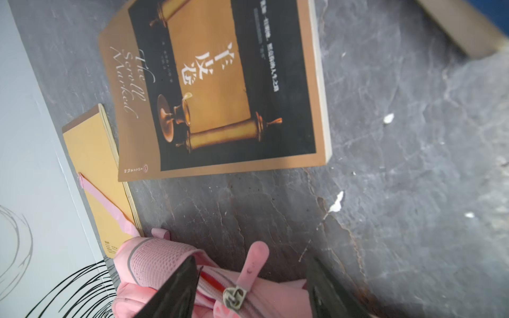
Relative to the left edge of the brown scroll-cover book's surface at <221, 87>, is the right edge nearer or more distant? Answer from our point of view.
nearer
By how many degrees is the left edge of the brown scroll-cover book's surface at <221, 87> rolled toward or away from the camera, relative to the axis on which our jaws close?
away by 30°
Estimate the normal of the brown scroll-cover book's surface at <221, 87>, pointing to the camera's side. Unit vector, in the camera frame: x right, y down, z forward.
[-0.48, 0.19, -0.86]
